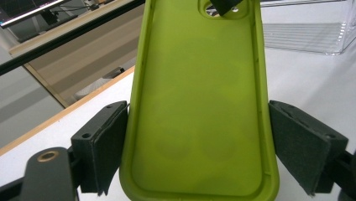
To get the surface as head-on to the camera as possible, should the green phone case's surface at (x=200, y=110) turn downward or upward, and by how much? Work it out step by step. Normal (right, down, forward): x=-0.05, y=-0.28, z=-0.96
Result: turn it 13 degrees downward
